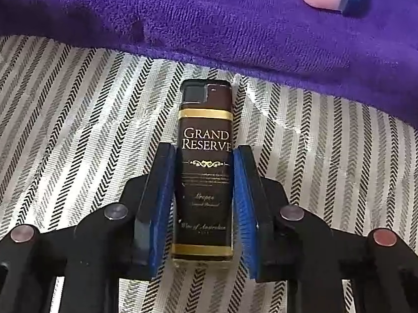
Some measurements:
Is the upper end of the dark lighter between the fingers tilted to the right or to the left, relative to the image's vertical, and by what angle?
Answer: To the right by 1°.
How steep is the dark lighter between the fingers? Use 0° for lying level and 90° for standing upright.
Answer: 0°.
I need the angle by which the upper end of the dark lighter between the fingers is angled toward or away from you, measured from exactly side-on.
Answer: Away from me by 14°.
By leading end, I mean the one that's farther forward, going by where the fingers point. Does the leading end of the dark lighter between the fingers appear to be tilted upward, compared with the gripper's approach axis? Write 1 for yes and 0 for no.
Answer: 1
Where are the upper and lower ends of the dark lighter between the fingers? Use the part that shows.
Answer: 206,79 and 203,261
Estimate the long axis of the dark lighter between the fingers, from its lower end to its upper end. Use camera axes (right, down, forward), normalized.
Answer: (0.01, -0.96, 0.27)
